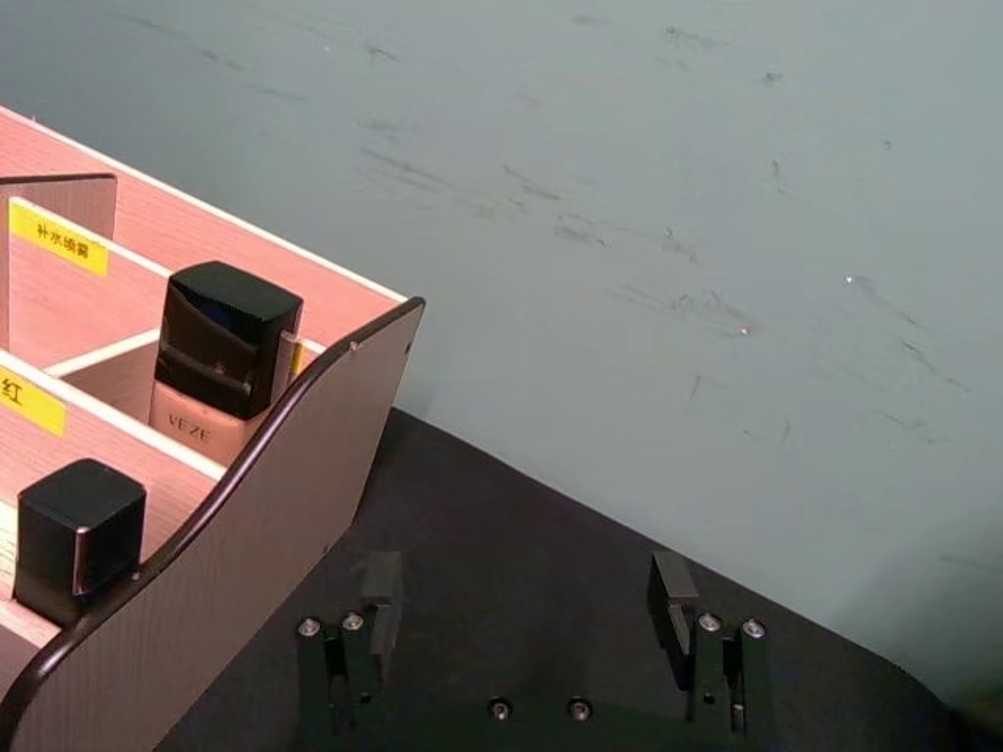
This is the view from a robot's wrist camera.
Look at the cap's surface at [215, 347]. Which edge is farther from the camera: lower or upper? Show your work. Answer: Normal (right, down, forward): x=-0.18, y=0.37, z=-0.91
Result: the lower edge
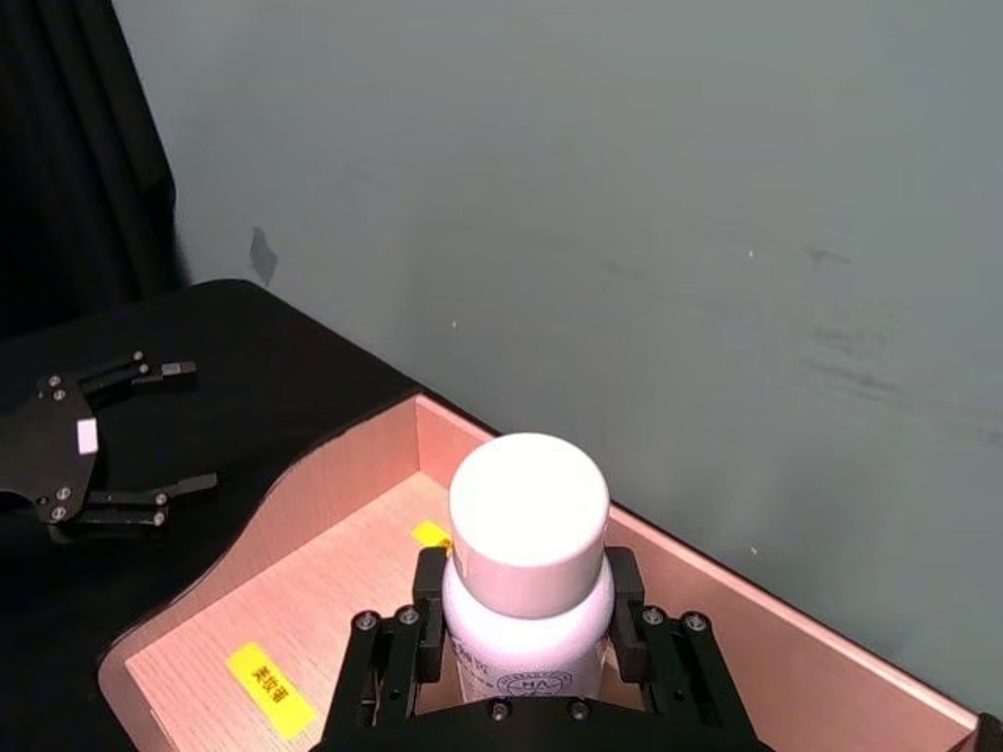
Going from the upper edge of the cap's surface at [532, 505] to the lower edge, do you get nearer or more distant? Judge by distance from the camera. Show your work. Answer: Normal (right, down, forward): x=-0.07, y=-0.76, z=-0.65
Result: nearer
